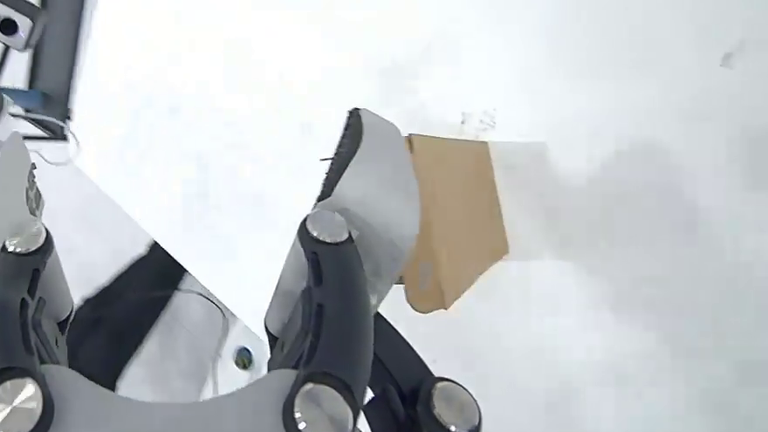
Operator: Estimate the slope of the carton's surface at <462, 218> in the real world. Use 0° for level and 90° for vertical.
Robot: 89 deg
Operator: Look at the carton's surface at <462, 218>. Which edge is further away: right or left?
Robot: Right
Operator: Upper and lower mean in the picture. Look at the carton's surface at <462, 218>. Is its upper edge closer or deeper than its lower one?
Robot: Deeper
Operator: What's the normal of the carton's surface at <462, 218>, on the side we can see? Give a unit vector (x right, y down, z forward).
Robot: x=0.90, y=-0.10, z=-0.42
